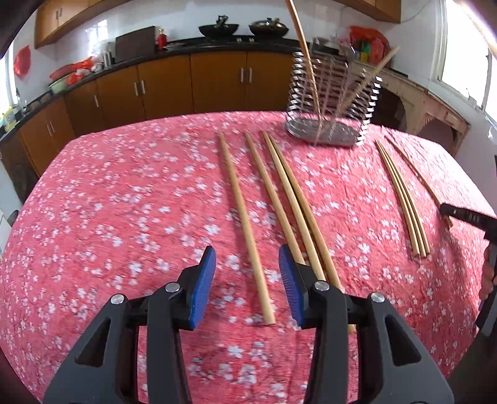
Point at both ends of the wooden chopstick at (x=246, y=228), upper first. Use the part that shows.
(x=221, y=131) and (x=272, y=323)
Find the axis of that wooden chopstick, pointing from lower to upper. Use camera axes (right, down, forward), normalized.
[-0.22, -0.72, 0.66]
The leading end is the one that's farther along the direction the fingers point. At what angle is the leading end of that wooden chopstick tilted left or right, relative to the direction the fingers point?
left by 14°
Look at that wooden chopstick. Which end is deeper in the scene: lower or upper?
the upper end
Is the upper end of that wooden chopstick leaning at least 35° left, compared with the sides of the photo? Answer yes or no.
no
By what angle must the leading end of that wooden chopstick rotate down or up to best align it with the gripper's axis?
turn it down by 32°
